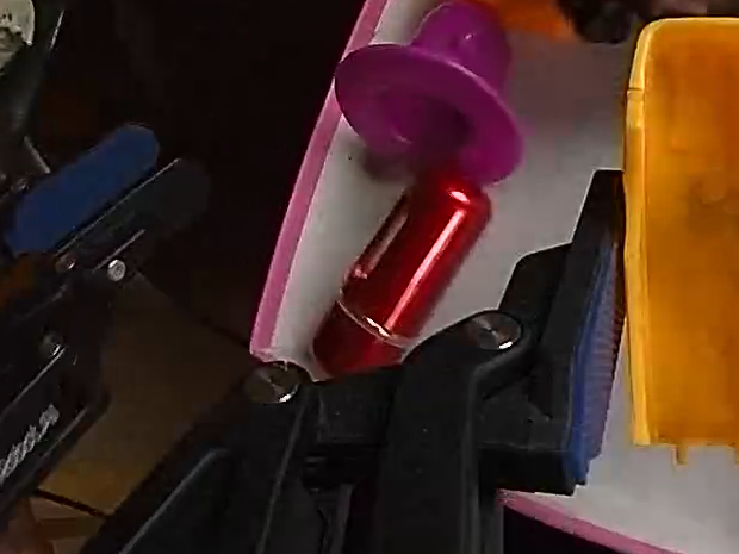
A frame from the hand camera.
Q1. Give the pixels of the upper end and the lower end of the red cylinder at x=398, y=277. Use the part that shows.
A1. x=467, y=177 and x=331, y=377

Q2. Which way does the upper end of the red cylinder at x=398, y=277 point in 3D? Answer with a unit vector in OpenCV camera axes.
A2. (0.55, -0.79, -0.25)

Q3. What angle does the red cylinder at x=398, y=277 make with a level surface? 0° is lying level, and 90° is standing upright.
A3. 3°

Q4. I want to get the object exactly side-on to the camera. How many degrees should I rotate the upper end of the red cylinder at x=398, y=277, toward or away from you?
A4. Turn it 14° away from me

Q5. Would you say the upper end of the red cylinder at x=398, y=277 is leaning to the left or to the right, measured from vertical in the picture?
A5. Right

